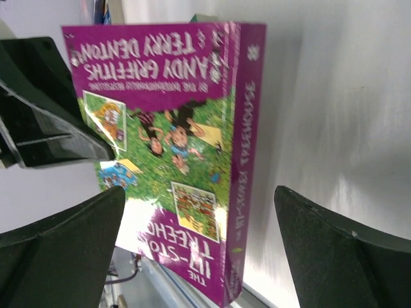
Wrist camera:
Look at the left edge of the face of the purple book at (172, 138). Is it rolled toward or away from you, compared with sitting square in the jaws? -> away from me
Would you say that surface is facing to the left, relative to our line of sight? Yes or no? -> yes
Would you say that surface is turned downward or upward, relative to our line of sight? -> downward
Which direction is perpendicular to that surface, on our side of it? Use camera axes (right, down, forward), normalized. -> (-0.51, 0.36, -0.78)
